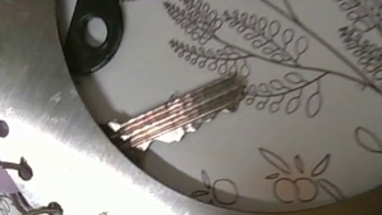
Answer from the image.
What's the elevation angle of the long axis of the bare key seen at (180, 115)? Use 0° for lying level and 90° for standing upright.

4°

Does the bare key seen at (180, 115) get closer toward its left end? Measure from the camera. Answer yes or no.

no

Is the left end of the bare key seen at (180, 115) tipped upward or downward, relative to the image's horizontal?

down

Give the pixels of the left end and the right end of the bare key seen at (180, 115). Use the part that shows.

(115, 146) and (247, 84)

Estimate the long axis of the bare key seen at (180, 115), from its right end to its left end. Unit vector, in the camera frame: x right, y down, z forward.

(-0.88, 0.41, 0.25)

